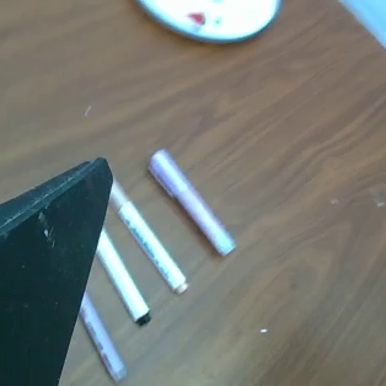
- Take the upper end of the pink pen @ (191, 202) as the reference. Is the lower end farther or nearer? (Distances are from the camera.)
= nearer
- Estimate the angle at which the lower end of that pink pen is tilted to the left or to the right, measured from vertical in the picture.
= 39 degrees to the right
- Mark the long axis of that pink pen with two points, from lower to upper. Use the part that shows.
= (231, 251) and (152, 155)
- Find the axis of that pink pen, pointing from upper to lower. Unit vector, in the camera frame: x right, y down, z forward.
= (0.63, 0.76, -0.15)
